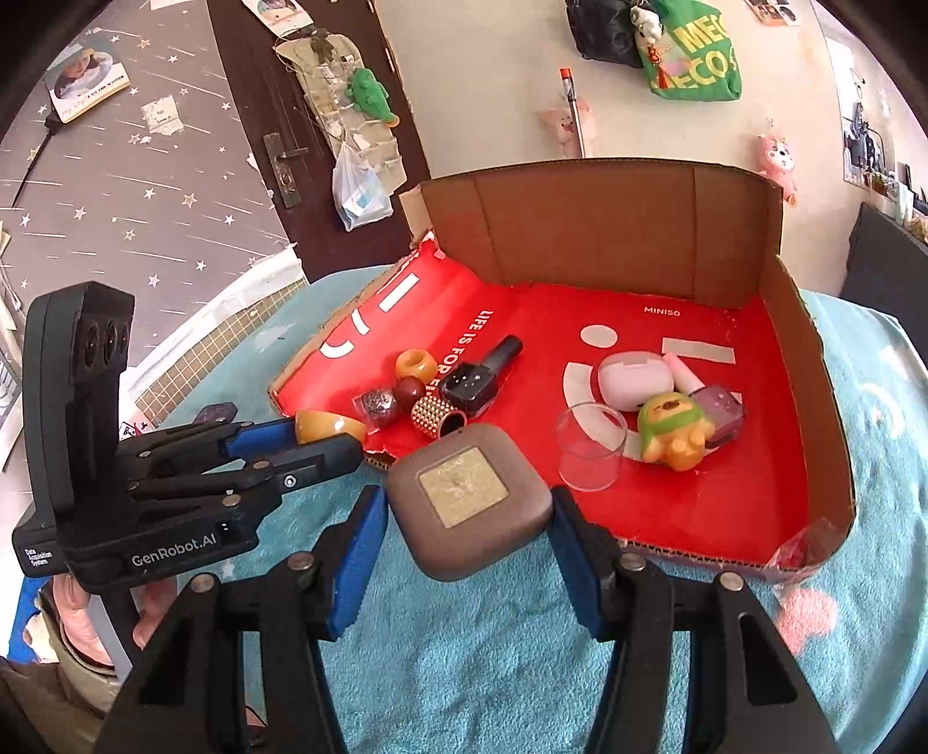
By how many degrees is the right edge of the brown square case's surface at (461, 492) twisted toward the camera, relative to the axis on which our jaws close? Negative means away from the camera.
8

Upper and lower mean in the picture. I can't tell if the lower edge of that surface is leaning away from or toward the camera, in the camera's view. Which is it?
toward the camera

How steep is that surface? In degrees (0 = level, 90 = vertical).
9°

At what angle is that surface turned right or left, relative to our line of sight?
9° left

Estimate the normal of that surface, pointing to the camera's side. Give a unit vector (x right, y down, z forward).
(-0.13, -0.70, -0.70)

